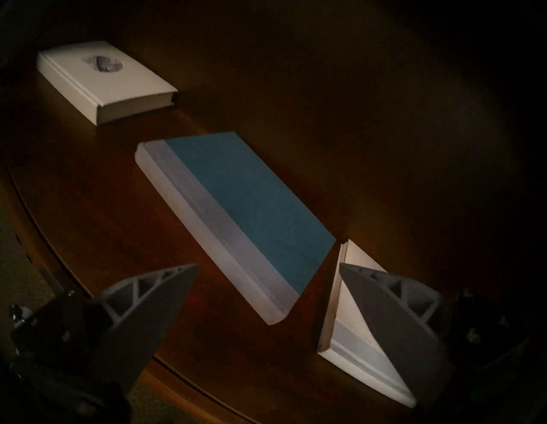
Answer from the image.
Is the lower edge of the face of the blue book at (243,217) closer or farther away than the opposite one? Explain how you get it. Normal (right, down, forward): [0.52, -0.59, -0.63]
Result: closer
